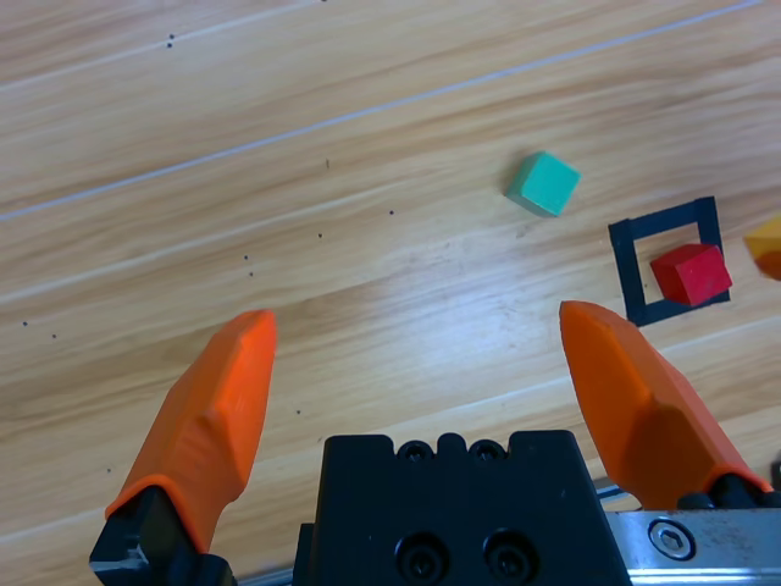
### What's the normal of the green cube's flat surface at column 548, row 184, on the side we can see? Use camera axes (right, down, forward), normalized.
x=0.06, y=0.14, z=-0.99

